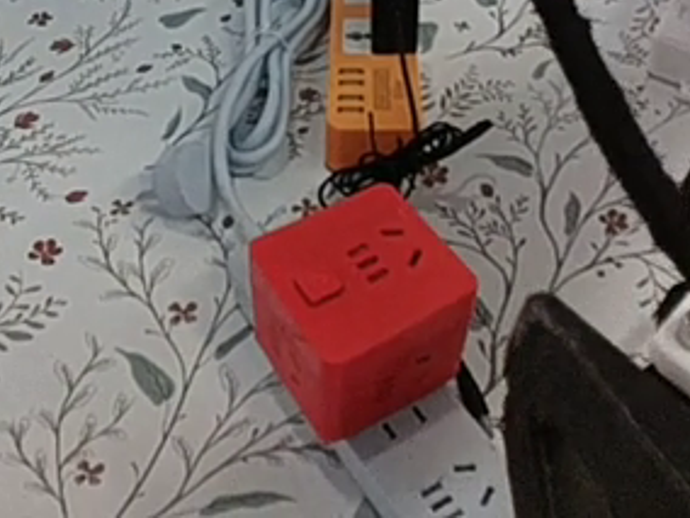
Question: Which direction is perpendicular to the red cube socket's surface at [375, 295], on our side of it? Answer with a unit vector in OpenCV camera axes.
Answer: (-0.01, -0.62, -0.79)

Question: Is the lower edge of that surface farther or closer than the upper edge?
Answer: Closer.

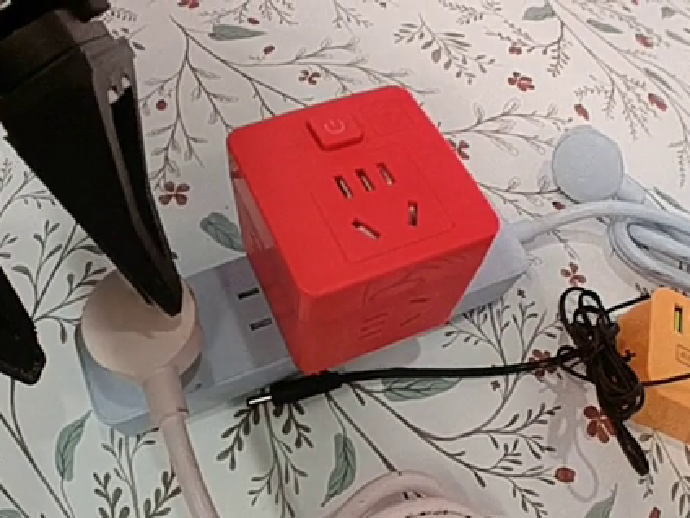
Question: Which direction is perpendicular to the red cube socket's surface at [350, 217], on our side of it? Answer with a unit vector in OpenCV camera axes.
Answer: (0.09, -0.50, -0.86)

